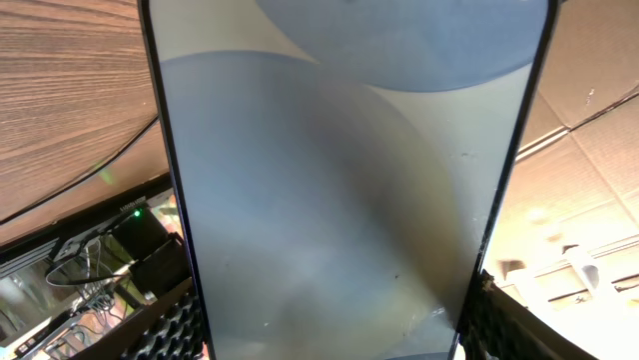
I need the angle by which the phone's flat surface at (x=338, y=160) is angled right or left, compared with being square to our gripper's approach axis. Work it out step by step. Normal (right, down, forward): (-0.01, 0.43, -0.90)
Fingers: (0.01, -0.44, 0.90)
Result: 0°
